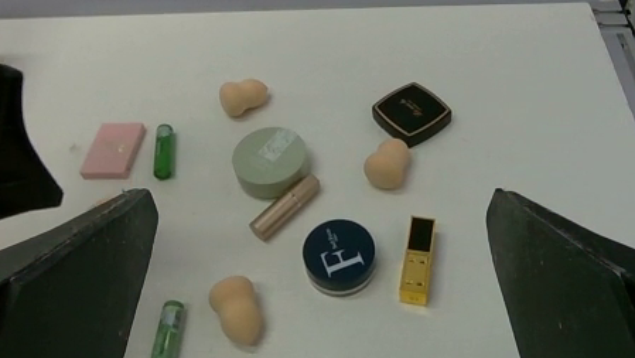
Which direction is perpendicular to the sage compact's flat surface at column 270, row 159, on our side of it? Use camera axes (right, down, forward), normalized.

(-0.13, -0.58, -0.80)

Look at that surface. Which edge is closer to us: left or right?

The right edge

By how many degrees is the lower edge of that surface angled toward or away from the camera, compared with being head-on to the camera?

38 degrees toward the camera

